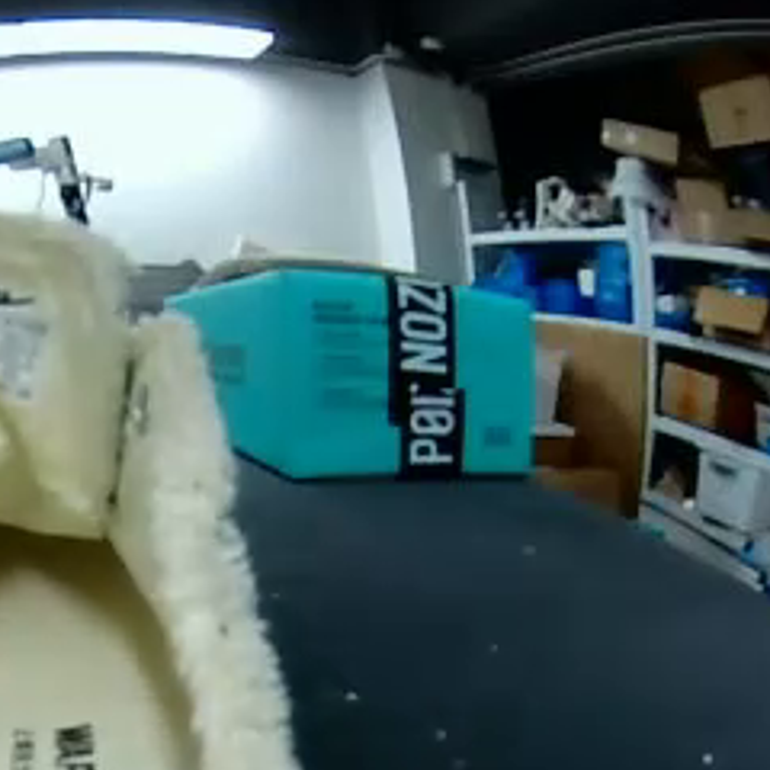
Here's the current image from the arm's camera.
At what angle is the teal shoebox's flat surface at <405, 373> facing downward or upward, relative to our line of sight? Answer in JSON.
{"direction": "down", "degrees": 6}
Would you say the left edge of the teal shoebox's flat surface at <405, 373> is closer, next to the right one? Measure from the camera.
yes
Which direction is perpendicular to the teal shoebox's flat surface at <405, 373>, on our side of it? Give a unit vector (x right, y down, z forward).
x=0.51, y=0.10, z=-0.86
